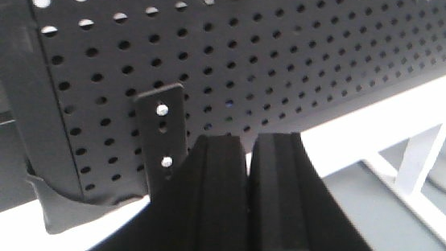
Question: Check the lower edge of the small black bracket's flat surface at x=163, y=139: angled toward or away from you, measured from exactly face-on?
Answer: Away from me.

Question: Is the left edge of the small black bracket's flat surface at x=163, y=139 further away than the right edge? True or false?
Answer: False.

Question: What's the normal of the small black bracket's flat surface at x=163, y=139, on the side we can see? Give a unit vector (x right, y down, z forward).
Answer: [0.44, 0.62, -0.65]

